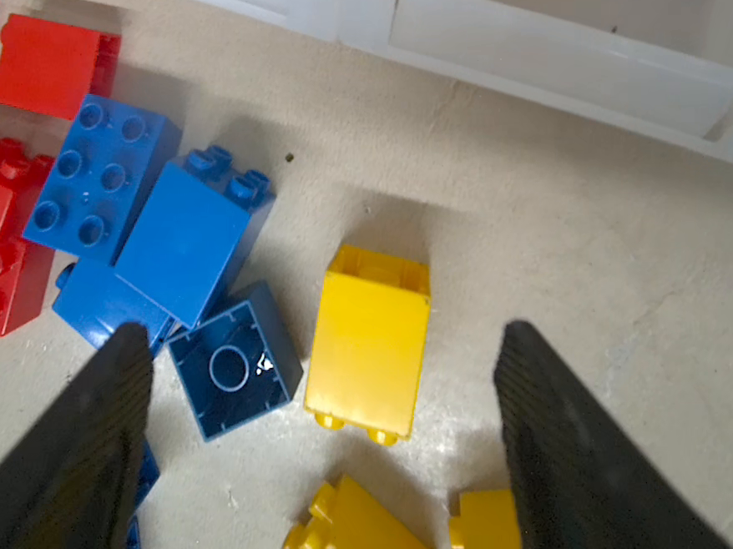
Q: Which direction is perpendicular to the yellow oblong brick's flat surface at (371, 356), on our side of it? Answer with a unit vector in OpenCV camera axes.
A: [-0.10, 0.28, -0.95]
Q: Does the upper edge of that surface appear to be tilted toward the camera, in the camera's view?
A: Yes.
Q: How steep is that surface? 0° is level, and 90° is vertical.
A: 1°.
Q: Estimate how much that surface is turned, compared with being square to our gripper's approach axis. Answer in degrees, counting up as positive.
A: 32
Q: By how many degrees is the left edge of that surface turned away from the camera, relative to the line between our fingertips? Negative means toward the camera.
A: 10
